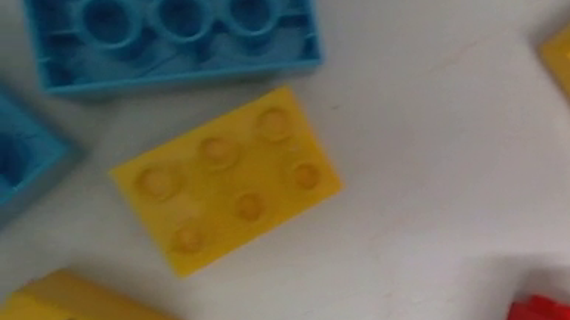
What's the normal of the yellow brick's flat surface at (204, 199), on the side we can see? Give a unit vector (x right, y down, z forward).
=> x=0.06, y=-0.02, z=-1.00
